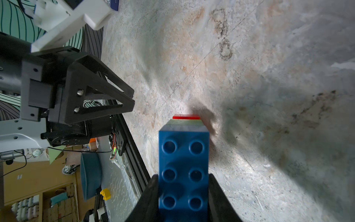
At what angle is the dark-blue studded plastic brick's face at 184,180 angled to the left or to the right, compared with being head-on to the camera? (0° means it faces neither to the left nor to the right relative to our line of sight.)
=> 2 deg to the left
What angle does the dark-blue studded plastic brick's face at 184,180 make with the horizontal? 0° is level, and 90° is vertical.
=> 43 deg
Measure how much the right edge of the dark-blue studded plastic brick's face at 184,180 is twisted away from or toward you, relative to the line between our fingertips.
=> 3 deg toward me
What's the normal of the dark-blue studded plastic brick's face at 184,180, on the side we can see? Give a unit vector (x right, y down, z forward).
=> (-0.08, -0.02, -1.00)
